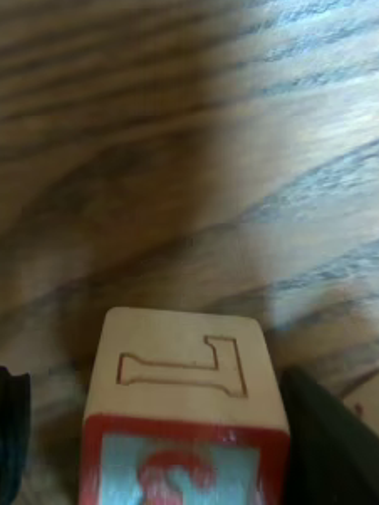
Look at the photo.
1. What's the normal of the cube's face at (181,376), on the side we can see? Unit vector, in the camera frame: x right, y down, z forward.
x=0.08, y=-0.91, z=-0.41
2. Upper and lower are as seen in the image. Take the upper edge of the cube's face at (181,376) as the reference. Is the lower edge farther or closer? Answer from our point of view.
Closer
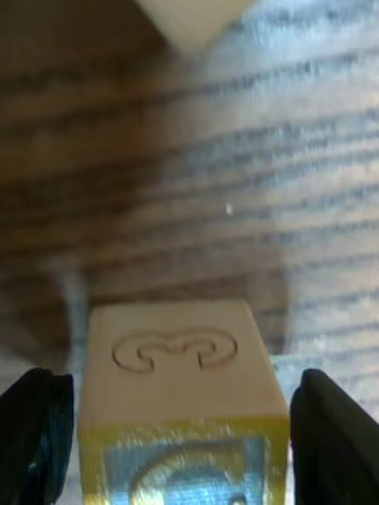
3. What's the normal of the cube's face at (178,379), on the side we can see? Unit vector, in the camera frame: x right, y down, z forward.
x=0.02, y=-0.87, z=-0.49
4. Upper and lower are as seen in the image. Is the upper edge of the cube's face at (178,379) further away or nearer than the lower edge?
Further away
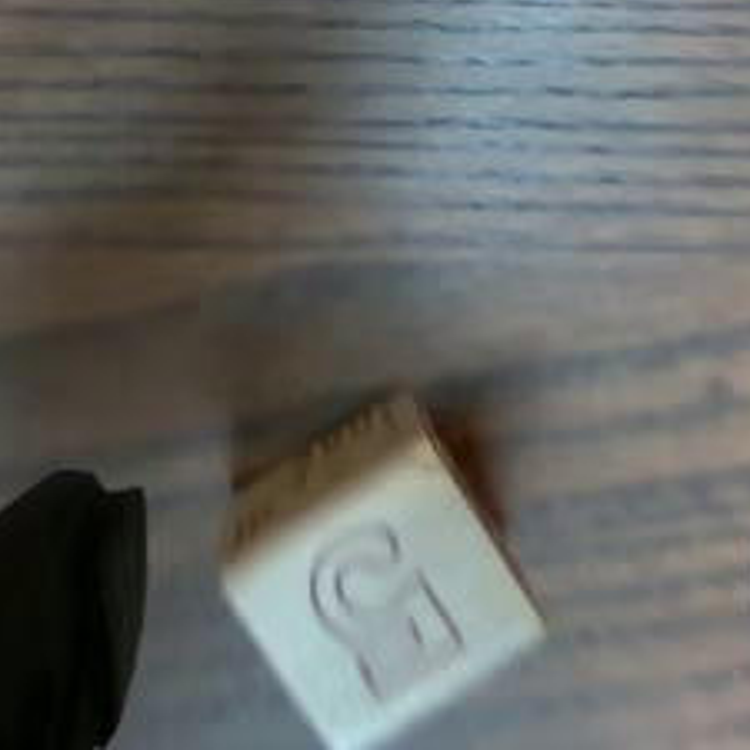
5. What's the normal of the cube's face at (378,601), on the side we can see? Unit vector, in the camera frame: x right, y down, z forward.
x=0.06, y=0.20, z=-0.98
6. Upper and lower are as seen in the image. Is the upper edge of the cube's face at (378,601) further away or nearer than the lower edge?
Nearer
